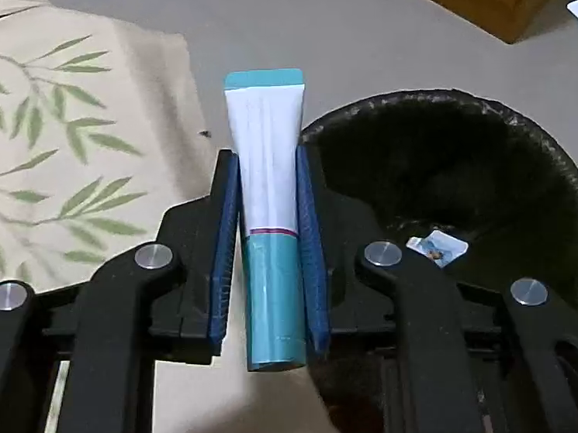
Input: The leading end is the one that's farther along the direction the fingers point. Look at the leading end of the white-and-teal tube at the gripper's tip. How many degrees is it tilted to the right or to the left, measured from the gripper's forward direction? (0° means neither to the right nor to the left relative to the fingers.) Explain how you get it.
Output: Ends: upper (265, 70); lower (276, 369)
Axis, lower to upper (right, down, forward): (-0.06, -0.88, 0.47)
Fingers: (-0.05, -0.58, 0.81)
Result: 1° left
